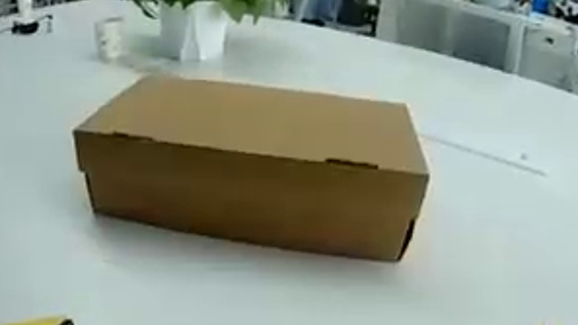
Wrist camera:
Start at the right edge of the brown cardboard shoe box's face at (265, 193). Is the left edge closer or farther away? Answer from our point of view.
farther away
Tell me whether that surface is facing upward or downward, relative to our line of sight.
downward
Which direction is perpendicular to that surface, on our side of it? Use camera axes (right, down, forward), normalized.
x=-0.14, y=0.50, z=-0.86
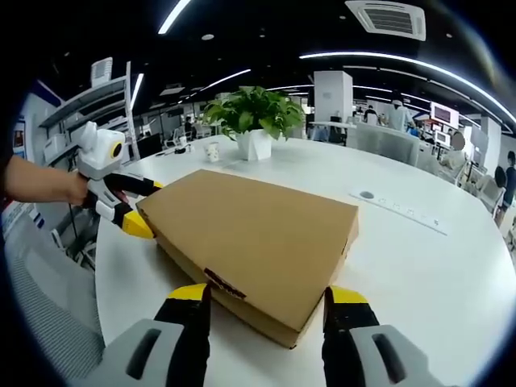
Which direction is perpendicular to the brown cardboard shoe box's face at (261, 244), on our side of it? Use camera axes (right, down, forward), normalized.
x=-0.11, y=-0.88, z=-0.46
